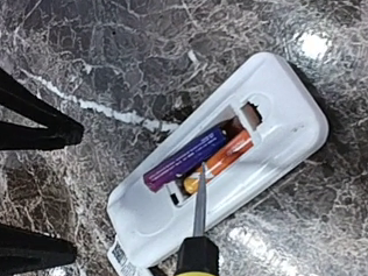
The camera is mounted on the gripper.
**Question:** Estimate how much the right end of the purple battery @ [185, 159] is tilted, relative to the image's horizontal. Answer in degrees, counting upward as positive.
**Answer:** 33

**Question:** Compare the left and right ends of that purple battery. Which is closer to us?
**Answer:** the right end

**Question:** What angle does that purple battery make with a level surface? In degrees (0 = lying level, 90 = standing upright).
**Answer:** 17°

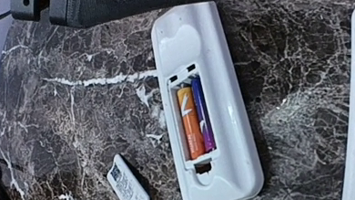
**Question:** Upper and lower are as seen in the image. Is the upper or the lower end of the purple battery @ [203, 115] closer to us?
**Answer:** the lower end

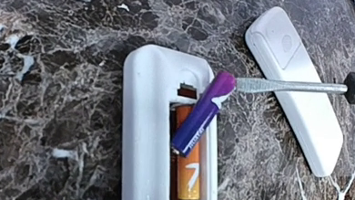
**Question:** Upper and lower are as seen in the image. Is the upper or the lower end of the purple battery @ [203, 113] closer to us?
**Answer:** the lower end

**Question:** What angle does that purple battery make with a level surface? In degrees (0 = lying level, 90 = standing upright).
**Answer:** 18°

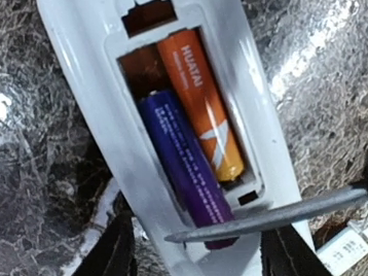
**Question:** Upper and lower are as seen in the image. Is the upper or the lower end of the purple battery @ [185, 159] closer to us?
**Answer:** the upper end

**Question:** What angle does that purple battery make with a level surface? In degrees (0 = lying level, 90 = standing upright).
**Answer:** 16°

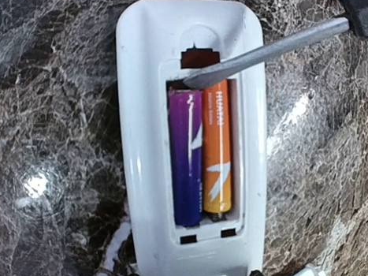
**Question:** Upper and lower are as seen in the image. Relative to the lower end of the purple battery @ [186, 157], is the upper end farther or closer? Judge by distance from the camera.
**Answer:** closer

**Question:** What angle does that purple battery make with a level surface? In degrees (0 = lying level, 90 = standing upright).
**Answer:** 1°

